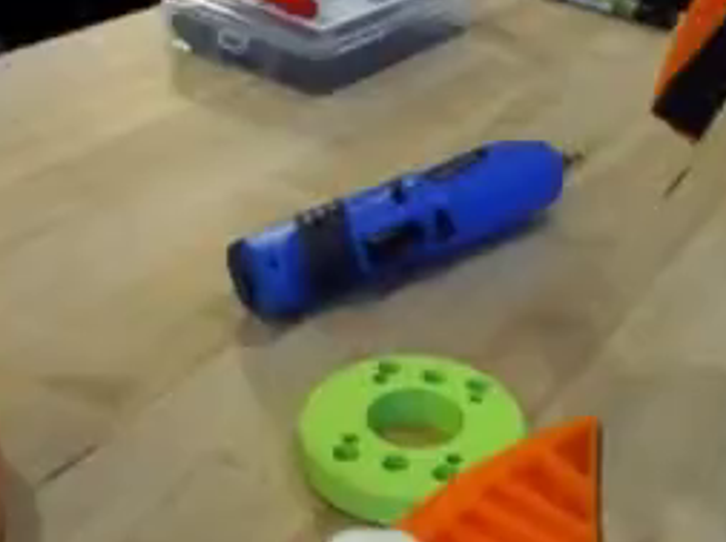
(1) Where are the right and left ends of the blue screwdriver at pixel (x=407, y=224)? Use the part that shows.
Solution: (x=572, y=159) and (x=235, y=291)
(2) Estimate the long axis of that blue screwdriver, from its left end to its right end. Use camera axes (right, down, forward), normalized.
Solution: (0.79, -0.34, 0.52)
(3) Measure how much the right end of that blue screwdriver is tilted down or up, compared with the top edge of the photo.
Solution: 21° up.
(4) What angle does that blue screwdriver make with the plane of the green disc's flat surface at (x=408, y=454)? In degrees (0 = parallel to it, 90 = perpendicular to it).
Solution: 2°.
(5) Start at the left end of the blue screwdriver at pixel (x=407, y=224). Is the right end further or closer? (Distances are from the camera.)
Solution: Further.
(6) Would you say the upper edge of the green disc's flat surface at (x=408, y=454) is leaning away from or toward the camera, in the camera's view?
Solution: Away from the camera.
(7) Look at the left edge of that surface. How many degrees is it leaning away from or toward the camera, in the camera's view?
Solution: 2° toward the camera.
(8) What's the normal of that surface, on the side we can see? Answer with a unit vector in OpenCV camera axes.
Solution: (0.01, -0.85, -0.52)
